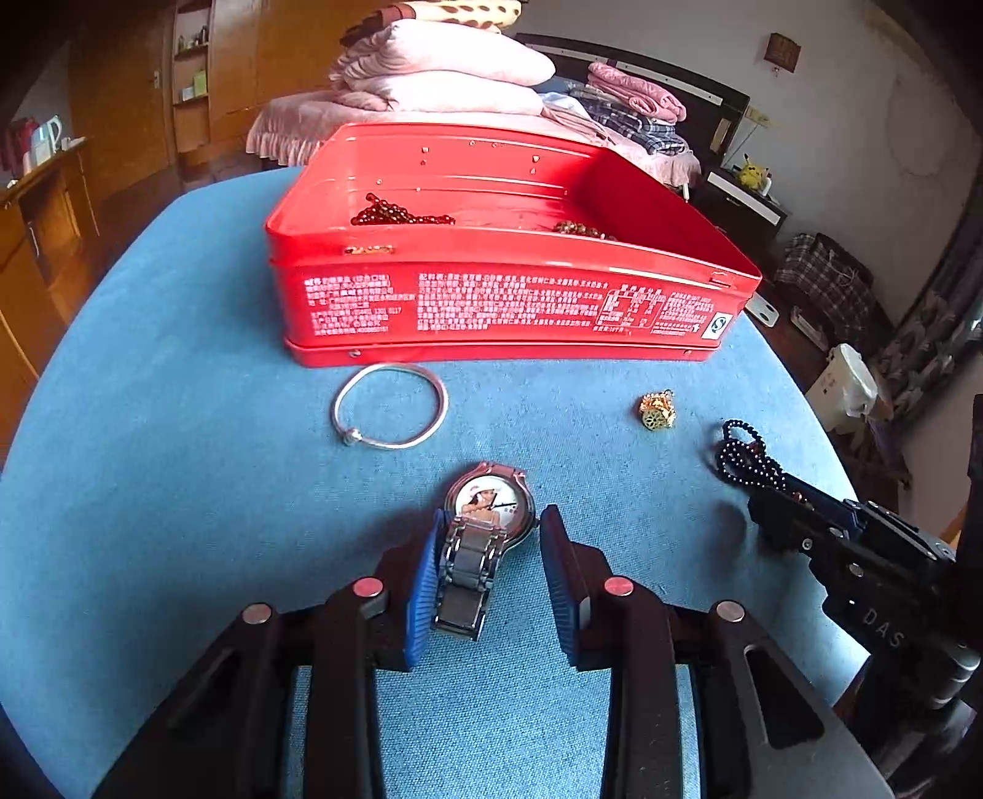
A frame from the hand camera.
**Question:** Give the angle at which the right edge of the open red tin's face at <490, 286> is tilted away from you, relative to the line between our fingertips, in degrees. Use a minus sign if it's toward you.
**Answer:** 11

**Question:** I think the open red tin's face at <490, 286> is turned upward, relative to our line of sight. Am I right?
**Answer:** No

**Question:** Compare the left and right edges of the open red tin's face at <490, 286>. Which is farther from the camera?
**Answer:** Right

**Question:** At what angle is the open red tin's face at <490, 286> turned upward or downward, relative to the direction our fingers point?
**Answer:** Down by 40 degrees

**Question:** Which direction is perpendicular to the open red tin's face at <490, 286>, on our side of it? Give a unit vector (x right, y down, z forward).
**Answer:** (0.19, 0.78, -0.60)

